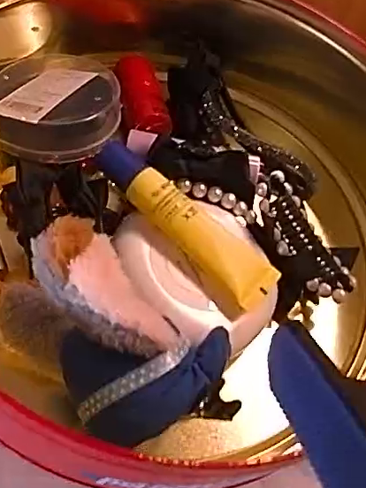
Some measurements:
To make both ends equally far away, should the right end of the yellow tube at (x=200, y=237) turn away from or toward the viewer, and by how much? Turn it 2 degrees away from the viewer
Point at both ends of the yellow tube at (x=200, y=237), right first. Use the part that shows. (x=267, y=297) and (x=132, y=176)
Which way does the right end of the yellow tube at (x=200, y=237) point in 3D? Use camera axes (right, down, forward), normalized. x=0.75, y=0.66, z=-0.06
